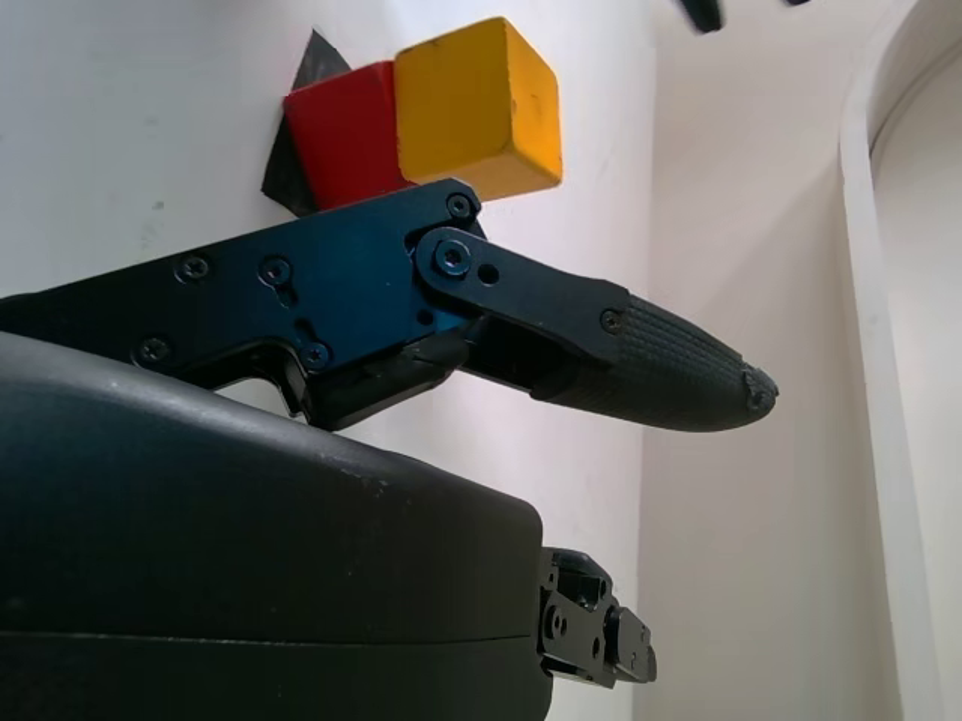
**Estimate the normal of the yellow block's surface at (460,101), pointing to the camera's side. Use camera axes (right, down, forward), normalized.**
x=-0.49, y=0.07, z=-0.87

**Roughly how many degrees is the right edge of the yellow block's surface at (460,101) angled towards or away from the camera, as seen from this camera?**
Towards by 33°

